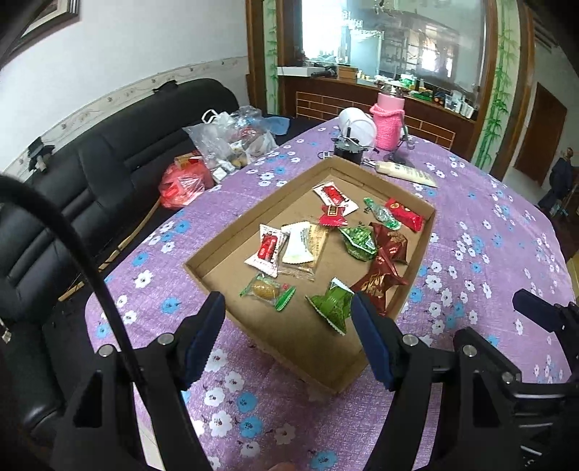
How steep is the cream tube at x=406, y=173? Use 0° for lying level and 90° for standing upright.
2°

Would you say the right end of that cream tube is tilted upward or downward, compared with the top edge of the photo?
Down

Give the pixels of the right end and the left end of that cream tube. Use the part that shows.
x=437, y=183 and x=375, y=165

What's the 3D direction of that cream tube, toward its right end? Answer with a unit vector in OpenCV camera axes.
x=0.98, y=0.17, z=-0.08

